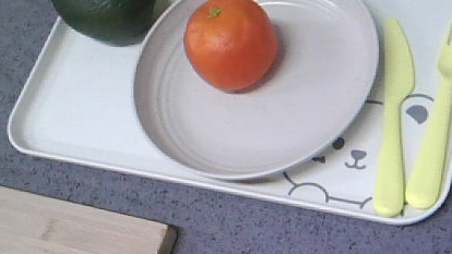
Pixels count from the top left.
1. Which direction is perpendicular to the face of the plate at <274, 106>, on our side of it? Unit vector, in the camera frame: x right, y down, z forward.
[-0.31, -0.52, -0.79]
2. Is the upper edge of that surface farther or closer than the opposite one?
Farther.
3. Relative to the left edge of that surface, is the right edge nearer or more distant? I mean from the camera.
Nearer.
